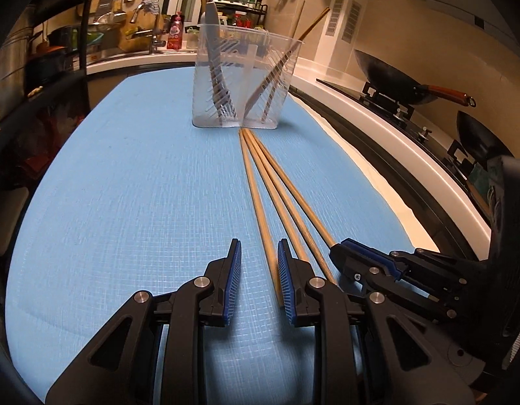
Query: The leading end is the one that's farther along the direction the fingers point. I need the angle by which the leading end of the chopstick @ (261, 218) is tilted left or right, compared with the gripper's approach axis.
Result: Left by 12 degrees.
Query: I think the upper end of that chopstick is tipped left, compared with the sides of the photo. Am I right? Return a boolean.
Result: True
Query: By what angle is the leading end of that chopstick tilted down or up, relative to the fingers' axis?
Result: Up by 30 degrees.
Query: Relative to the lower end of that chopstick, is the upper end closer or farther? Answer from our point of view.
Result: Farther.
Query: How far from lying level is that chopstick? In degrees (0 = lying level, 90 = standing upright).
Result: 0 degrees.
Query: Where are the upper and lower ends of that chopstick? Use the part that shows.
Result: (239, 130) and (283, 306)
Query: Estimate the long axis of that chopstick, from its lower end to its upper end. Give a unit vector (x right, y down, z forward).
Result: x=-0.19, y=-0.73, z=0.66
